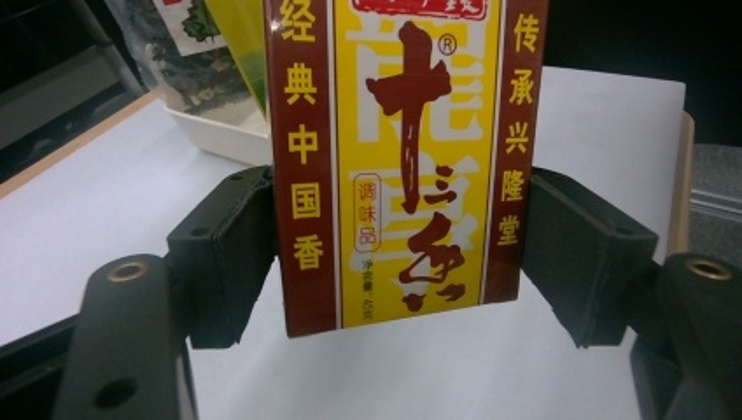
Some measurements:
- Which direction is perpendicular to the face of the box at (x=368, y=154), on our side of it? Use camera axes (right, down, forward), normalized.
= [0.24, 0.23, -0.94]
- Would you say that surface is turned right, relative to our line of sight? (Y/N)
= Y
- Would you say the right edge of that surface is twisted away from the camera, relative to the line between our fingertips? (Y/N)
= Y
